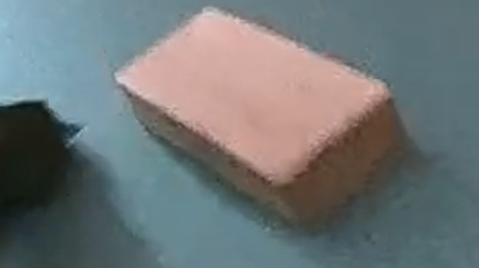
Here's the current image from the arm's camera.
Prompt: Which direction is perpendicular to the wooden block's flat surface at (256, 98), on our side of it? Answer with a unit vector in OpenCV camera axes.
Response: [-0.38, -0.69, -0.62]

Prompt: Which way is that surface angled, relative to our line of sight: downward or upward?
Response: Upward

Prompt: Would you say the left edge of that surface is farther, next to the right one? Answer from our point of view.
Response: Yes

